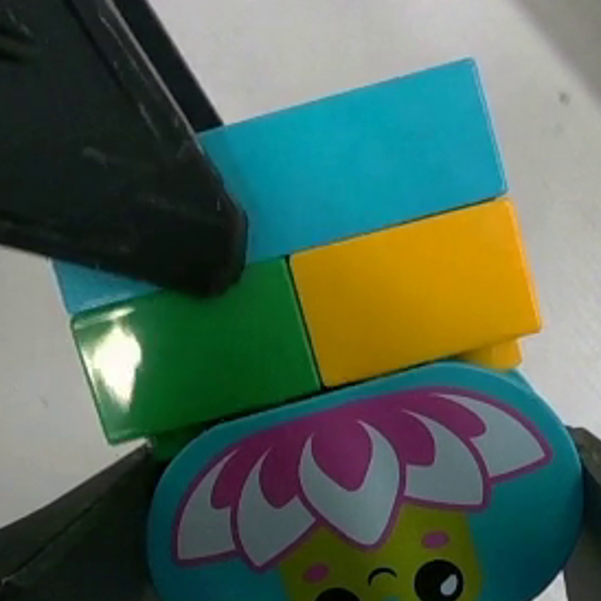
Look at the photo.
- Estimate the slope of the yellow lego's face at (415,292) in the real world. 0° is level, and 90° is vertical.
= 14°
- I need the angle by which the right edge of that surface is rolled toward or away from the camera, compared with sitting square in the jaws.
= away from the camera by 1°
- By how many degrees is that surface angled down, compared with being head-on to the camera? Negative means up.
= 4
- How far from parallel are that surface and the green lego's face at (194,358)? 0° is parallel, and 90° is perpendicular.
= 6°
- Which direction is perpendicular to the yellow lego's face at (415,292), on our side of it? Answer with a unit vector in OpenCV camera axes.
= [-0.11, 0.07, -0.99]
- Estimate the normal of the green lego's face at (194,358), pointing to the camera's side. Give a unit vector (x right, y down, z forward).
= [-0.21, 0.07, -0.98]
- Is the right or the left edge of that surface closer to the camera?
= the right edge
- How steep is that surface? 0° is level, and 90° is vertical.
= 12°
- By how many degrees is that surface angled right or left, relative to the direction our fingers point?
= left by 7°
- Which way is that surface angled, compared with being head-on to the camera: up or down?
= down
